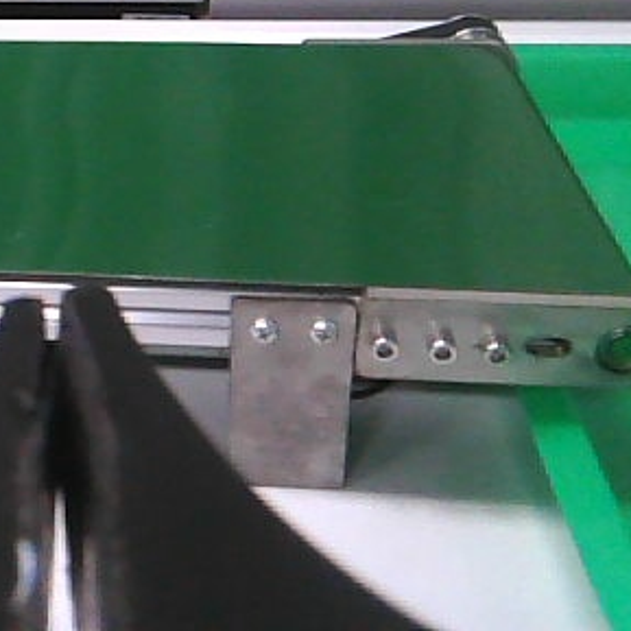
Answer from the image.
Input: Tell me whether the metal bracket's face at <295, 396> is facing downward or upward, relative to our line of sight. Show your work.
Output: Normal (right, down, forward): [0.09, 0.63, -0.77]
Result: downward
